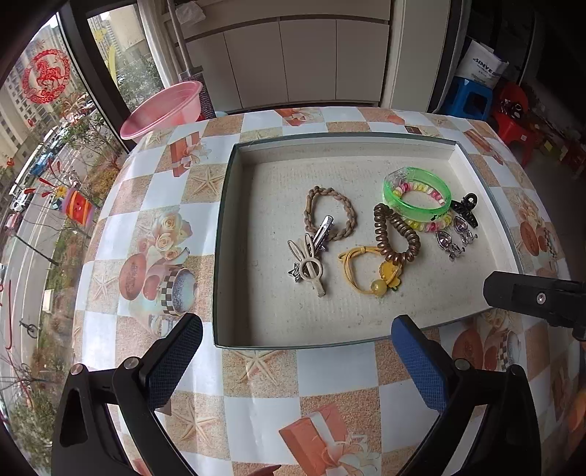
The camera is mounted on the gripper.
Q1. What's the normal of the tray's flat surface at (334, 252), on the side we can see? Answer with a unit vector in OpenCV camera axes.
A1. x=-0.09, y=-0.48, z=-0.87

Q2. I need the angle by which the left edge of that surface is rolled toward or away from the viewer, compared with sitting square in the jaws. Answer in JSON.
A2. {"direction": "away", "degrees": 5}

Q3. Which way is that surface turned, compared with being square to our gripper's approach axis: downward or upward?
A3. up

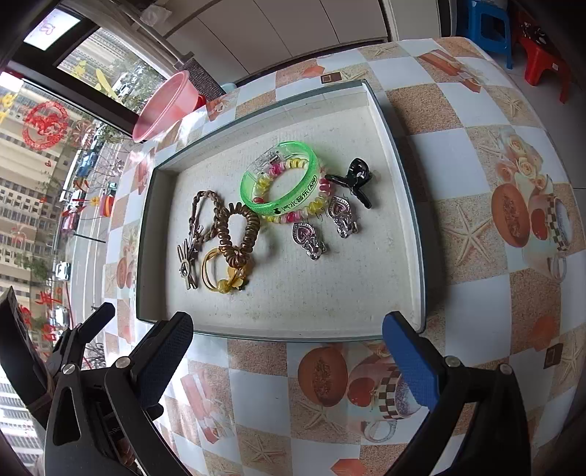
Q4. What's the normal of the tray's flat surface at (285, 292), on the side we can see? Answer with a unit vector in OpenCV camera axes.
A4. x=-0.40, y=-0.23, z=-0.89

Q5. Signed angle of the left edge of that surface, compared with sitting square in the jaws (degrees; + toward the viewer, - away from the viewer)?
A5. -25

